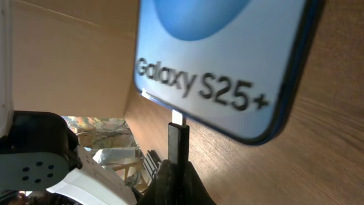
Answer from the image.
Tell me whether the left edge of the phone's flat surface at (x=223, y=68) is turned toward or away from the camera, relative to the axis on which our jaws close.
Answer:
away
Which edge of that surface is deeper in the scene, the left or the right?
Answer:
left
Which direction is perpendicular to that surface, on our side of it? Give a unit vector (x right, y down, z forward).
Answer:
[-0.71, 0.07, -0.70]
